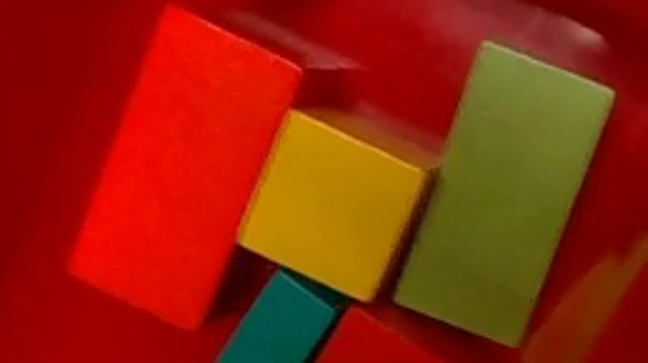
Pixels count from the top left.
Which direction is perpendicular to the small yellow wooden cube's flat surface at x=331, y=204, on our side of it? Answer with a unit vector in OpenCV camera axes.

[-0.25, 0.08, -0.97]

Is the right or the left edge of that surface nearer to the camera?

the right edge

